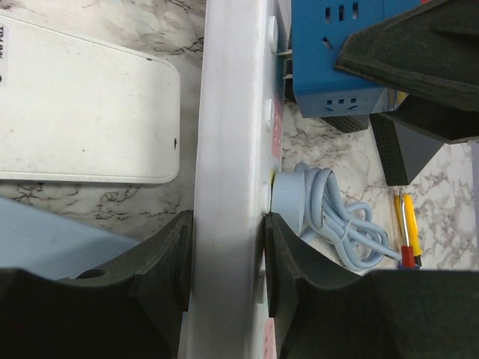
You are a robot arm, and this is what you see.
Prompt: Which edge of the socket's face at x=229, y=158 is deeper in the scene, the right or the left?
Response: Left.

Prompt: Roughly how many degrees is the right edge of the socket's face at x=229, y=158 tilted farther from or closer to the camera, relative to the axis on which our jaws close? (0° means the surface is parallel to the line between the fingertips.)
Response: 9 degrees closer.

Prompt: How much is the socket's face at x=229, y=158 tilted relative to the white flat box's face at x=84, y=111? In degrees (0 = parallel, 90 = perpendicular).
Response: 48 degrees.

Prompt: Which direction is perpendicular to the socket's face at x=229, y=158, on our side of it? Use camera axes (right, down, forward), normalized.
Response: x=-0.17, y=-0.03, z=-0.99

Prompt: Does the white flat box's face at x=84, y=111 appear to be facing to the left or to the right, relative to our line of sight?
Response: Right.

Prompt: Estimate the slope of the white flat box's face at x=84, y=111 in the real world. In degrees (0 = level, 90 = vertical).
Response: 2 degrees.

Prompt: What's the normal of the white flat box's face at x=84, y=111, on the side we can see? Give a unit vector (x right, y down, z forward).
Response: x=0.62, y=-0.06, z=-0.78

